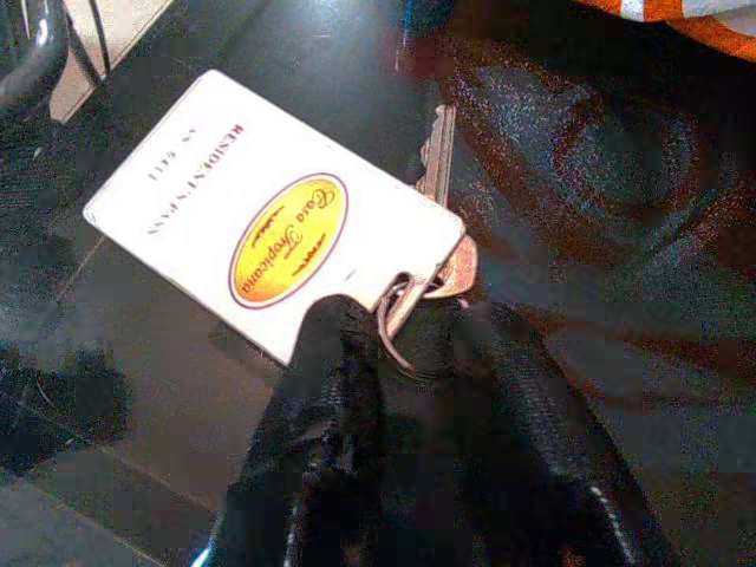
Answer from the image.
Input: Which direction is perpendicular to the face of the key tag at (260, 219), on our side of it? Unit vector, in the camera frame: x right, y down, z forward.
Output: x=-0.06, y=-0.36, z=-0.93
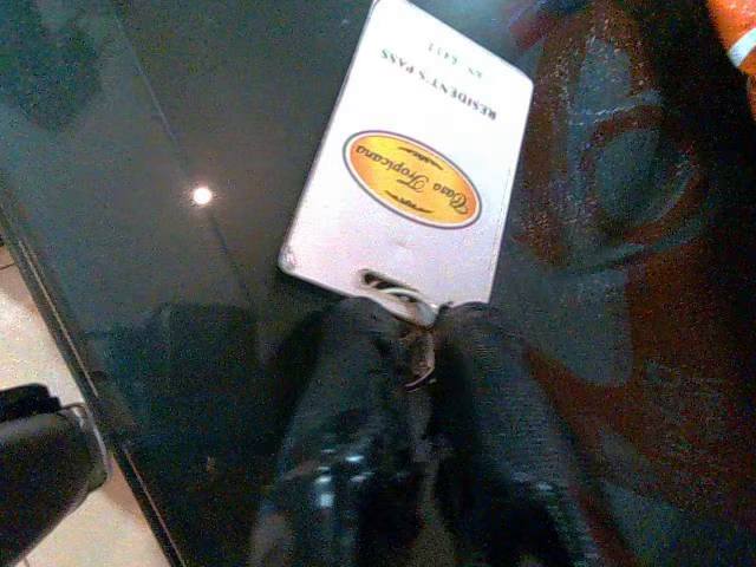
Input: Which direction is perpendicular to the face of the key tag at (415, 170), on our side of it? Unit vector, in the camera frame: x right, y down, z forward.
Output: x=0.38, y=-0.24, z=-0.89
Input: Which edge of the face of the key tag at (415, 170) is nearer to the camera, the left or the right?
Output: Left
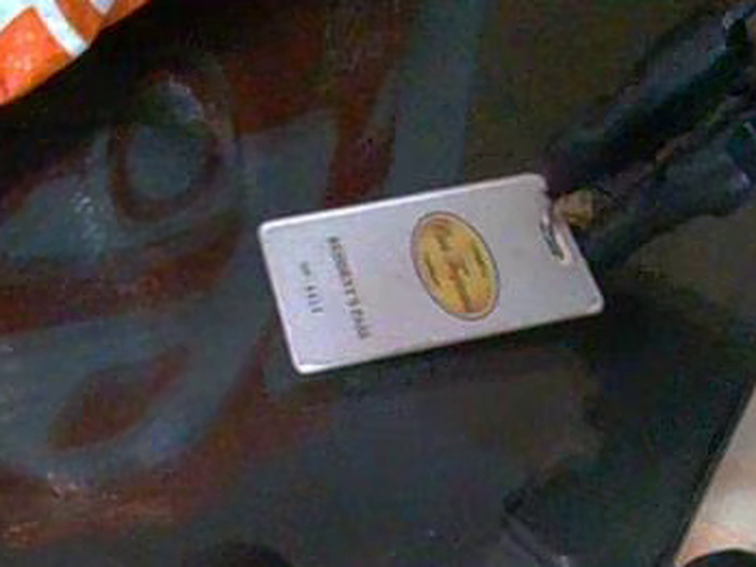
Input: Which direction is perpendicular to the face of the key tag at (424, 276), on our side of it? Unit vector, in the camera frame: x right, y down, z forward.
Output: x=0.03, y=-0.56, z=-0.83
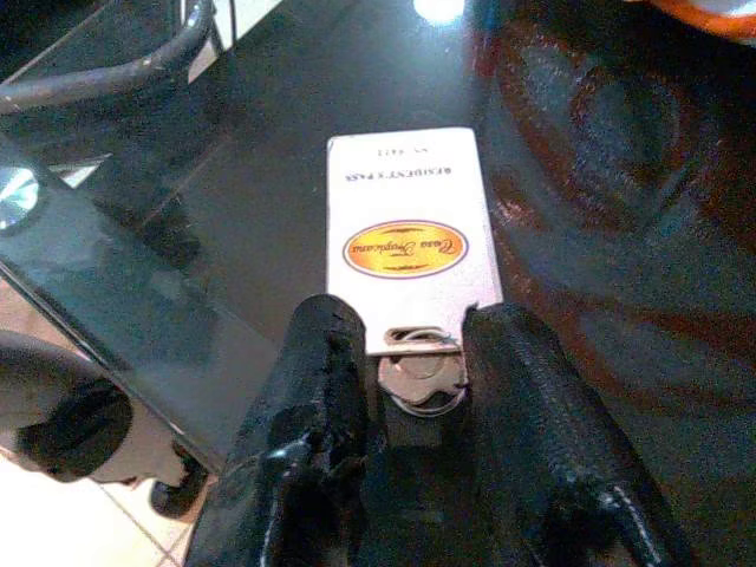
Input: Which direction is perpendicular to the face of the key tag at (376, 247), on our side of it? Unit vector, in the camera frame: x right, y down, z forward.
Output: x=-0.04, y=-0.50, z=-0.86
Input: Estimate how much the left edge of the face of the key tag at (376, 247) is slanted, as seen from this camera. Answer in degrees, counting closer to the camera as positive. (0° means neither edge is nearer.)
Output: -3
